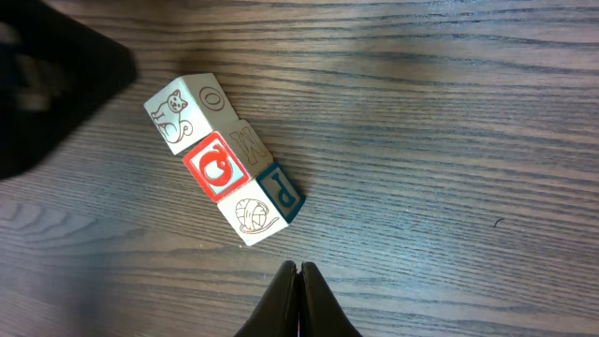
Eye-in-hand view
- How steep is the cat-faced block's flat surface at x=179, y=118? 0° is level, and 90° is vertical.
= 3 degrees
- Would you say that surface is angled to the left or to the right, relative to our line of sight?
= left
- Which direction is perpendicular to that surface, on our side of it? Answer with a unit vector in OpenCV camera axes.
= x=-0.26, y=0.33, z=-0.91
